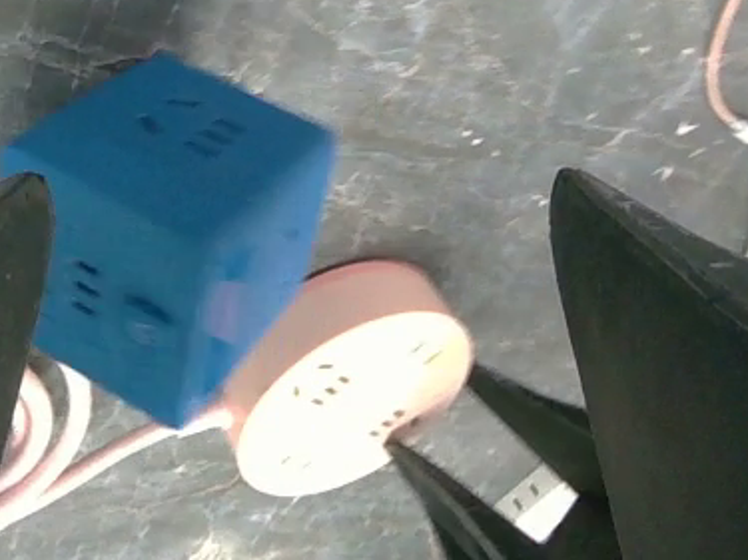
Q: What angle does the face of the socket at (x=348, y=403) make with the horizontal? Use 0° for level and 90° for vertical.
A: 2 deg
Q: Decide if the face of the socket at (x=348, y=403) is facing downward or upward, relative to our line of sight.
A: downward
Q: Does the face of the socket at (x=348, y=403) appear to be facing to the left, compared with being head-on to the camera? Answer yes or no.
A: no
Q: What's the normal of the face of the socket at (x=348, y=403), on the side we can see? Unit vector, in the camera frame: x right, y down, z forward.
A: [0.49, 0.65, -0.58]
